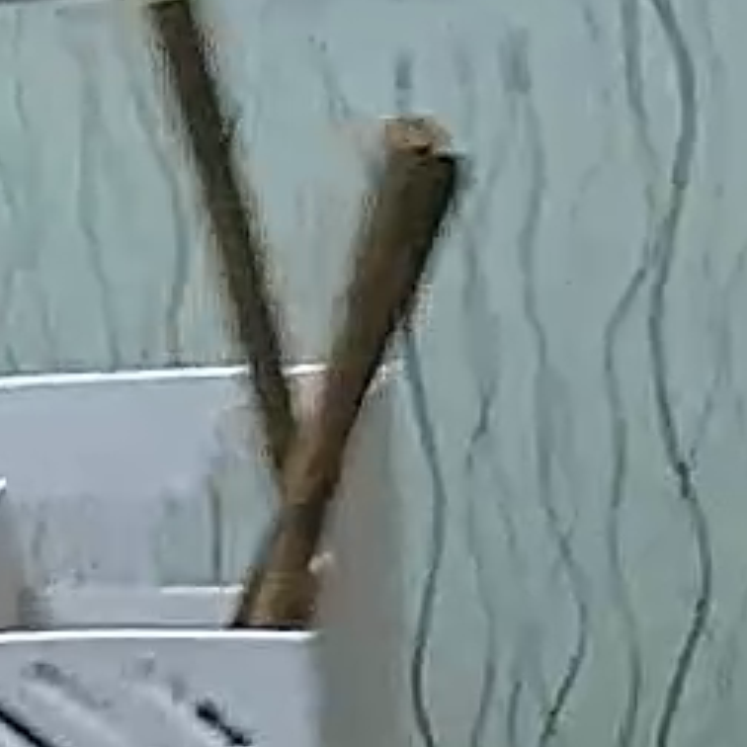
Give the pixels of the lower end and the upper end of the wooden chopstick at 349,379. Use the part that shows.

261,634 and 436,125

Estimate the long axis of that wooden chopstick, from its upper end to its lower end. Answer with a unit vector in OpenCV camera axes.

(-0.26, 0.73, 0.63)

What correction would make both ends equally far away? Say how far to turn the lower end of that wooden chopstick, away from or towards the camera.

turn it towards the camera by 40 degrees

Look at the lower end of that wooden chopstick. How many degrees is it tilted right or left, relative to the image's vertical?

left by 19 degrees

